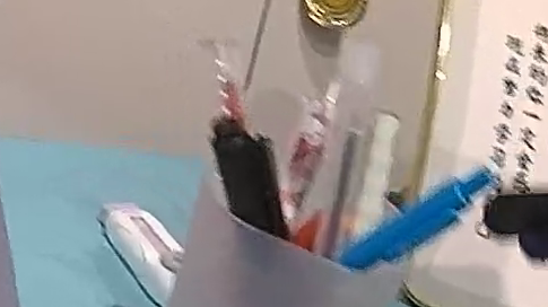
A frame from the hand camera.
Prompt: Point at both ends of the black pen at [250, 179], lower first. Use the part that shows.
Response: [275, 242] and [223, 116]

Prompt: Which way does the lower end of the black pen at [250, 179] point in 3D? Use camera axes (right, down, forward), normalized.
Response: (0.30, 0.80, 0.53)

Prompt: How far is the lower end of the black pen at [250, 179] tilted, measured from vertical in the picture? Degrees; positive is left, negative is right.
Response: -22

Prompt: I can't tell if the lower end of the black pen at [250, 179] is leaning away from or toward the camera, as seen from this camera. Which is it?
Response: Away from the camera.

